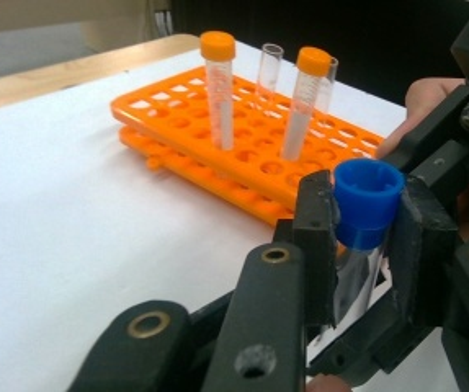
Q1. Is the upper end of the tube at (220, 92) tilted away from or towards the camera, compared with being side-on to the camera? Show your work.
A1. Ends: upper (217, 31); lower (223, 149)
Axis, lower to upper (right, down, forward): x=-0.02, y=-0.70, z=-0.72
Result: towards

